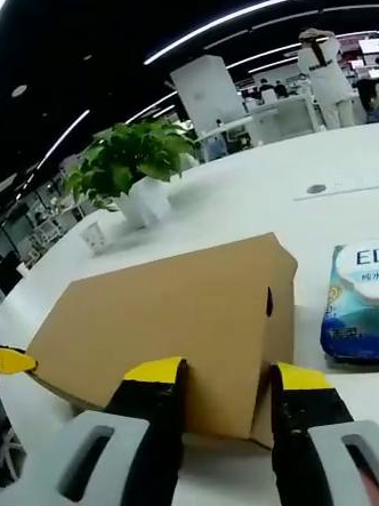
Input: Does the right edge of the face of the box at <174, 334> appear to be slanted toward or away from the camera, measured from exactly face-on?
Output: Toward
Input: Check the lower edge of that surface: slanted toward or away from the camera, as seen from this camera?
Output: Toward
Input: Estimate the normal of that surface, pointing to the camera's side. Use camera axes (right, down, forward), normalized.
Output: [-0.48, -0.71, -0.51]
